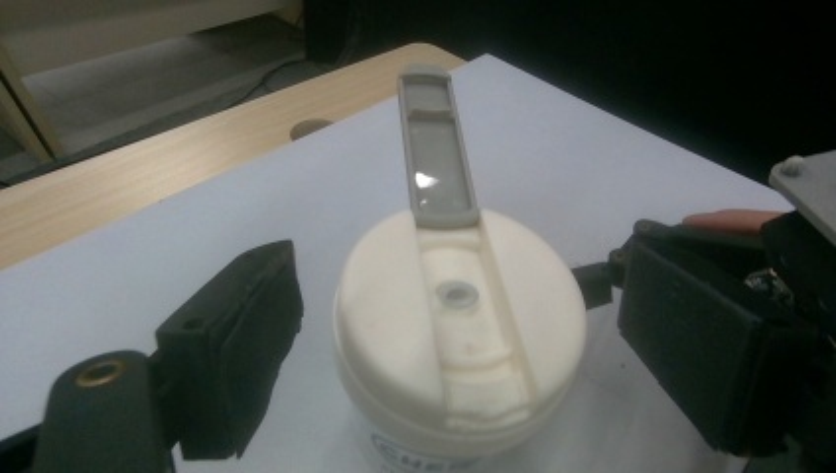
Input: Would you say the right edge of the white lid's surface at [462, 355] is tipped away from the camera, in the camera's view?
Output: Yes
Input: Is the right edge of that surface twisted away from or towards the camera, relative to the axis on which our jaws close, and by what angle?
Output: 7 degrees away
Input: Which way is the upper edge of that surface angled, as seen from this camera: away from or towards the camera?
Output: Away
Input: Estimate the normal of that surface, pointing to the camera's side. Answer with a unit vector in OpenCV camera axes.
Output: x=0.12, y=-0.65, z=-0.75
